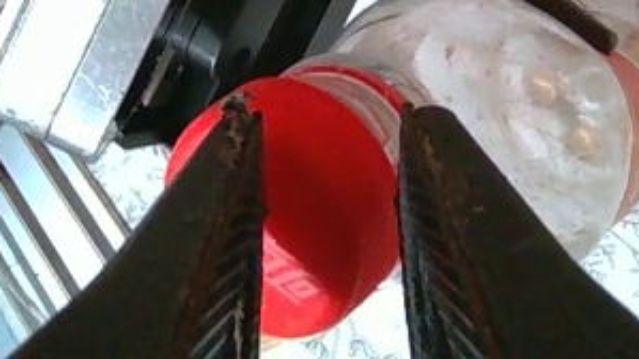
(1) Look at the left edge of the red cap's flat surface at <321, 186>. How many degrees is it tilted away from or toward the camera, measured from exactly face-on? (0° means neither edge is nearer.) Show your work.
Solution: Normal (right, down, forward): (0.03, -0.05, -1.00)
Result: Toward the camera by 2 degrees.
